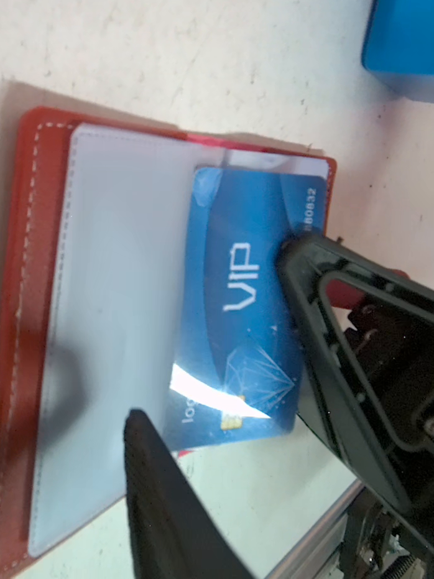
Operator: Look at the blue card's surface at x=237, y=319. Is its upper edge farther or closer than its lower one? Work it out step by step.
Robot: Normal (right, down, forward): x=0.75, y=0.28, z=-0.61
Result: Closer
